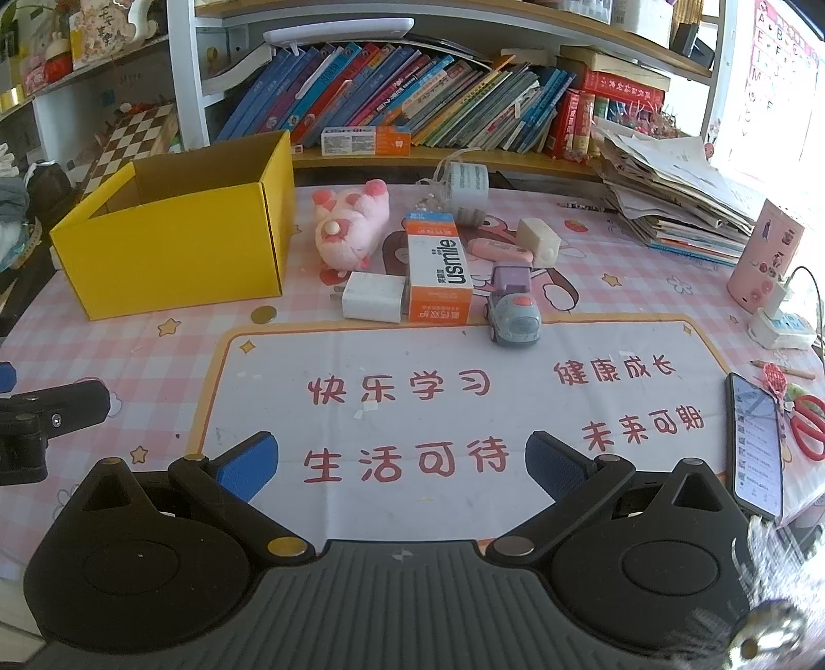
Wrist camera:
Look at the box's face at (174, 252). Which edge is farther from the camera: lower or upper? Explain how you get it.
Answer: Normal (right, down, forward): x=0.17, y=0.68, z=-0.72
Result: lower
